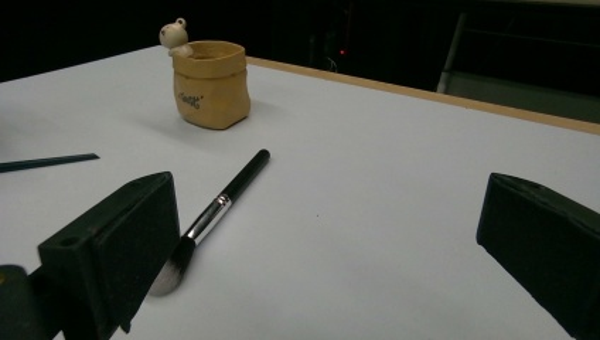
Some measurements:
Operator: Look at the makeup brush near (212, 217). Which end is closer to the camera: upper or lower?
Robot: the lower end
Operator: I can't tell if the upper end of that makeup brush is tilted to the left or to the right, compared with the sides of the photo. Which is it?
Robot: to the right
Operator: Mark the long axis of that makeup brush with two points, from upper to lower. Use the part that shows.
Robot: (265, 150) and (151, 294)
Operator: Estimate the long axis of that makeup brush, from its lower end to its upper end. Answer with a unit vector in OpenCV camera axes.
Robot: x=0.28, y=-0.52, z=0.81
